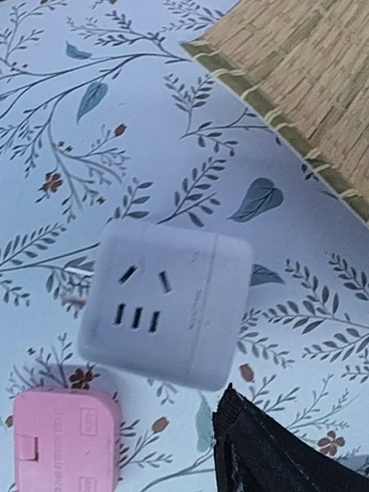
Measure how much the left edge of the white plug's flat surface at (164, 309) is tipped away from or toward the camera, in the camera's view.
away by 5 degrees
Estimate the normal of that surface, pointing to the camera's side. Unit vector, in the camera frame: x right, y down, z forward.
(-0.04, -0.18, -0.98)
